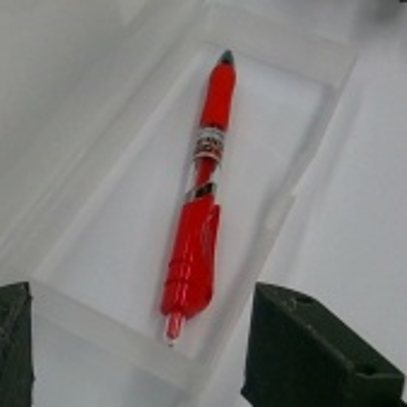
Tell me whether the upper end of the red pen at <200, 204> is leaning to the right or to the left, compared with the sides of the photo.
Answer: Right.
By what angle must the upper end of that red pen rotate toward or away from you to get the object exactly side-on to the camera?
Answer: Turn it 42 deg toward me.
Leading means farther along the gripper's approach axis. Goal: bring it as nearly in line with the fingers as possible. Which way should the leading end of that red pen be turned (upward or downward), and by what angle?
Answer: Turn it 44 deg down.
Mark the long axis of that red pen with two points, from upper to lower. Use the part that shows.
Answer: <224, 51> and <178, 344>
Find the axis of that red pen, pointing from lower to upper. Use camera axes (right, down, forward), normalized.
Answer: [0.11, -0.77, 0.63]
